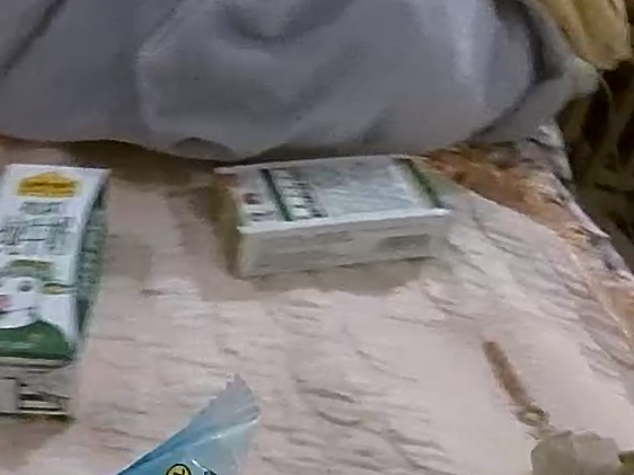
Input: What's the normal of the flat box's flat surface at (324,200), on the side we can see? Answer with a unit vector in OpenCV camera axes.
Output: x=0.15, y=-0.73, z=-0.67
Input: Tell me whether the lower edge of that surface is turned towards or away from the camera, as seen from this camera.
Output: towards
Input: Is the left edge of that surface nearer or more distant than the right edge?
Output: nearer
